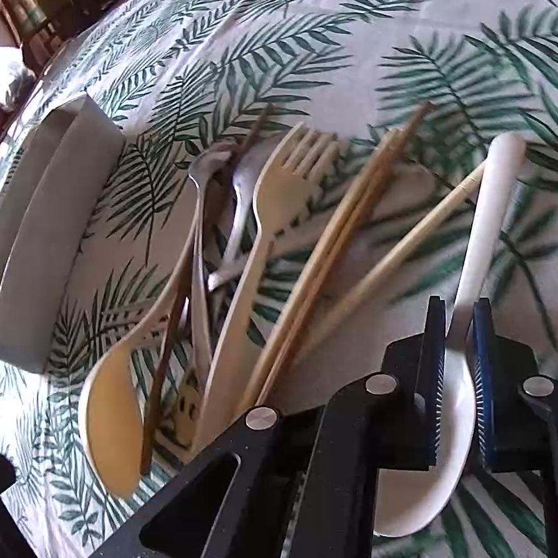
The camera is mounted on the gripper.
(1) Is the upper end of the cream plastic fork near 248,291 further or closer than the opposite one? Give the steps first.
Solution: Ends: upper 310,125; lower 211,462
Axis, lower to upper (right, down, forward): x=0.30, y=-0.93, z=0.19
Result: further
